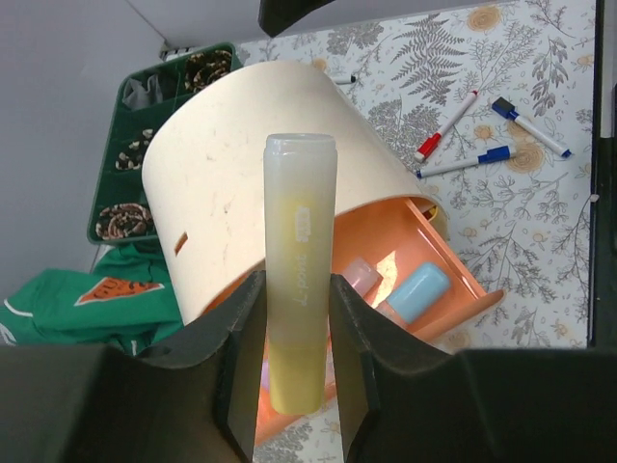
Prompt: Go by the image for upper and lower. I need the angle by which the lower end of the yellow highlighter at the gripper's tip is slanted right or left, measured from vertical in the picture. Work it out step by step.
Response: Ends: lower x=298, y=414; upper x=299, y=134
Result: 0 degrees

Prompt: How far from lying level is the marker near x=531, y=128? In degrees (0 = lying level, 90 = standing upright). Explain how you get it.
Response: Ends: right x=569, y=156; left x=495, y=101
Axis, left to right (right, down, forward): [0.54, 0.72, -0.44]
Up: [-0.37, -0.31, -0.88]
Result: 2 degrees

